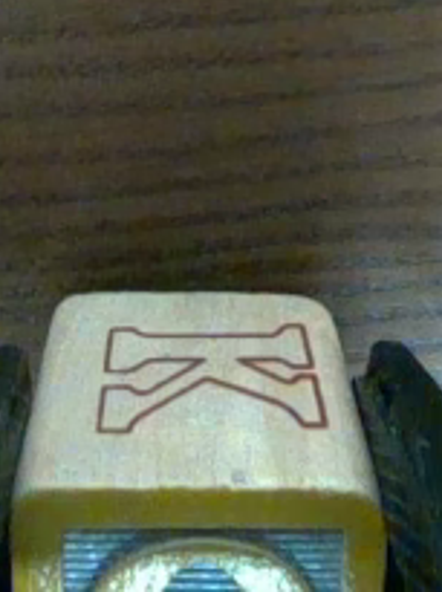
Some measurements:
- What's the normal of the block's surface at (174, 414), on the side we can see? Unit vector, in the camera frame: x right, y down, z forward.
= [0.03, -0.85, -0.52]
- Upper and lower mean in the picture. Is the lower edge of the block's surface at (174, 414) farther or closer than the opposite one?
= closer
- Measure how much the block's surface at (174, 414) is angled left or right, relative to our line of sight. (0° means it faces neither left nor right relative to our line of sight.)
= right by 1 degree
